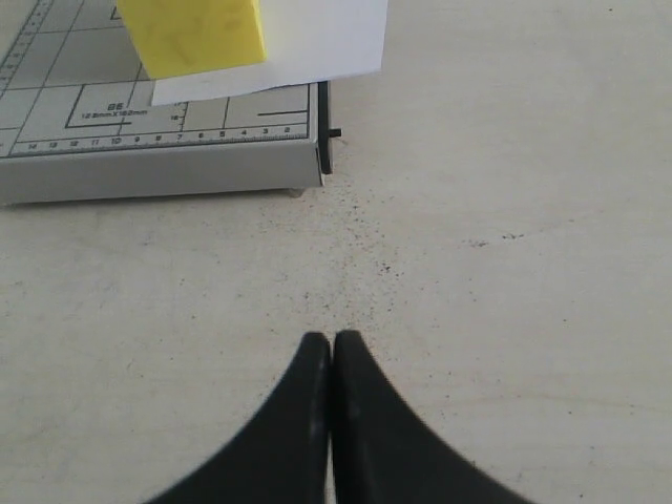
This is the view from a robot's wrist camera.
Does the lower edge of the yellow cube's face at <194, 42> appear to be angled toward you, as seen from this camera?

no

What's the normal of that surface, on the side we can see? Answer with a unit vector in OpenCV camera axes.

[0.16, 0.83, -0.53]

